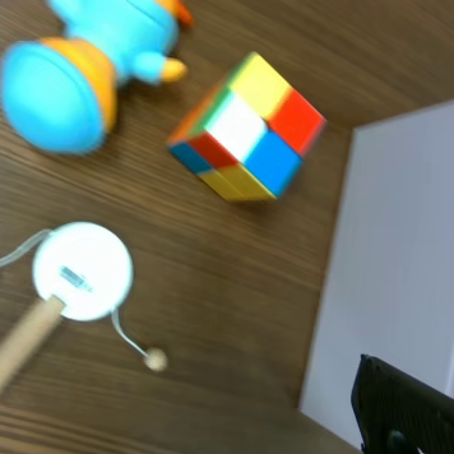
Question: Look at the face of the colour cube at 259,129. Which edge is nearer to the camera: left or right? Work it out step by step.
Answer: Normal (right, down, forward): [0.46, 0.00, -0.89]
Result: The left edge.

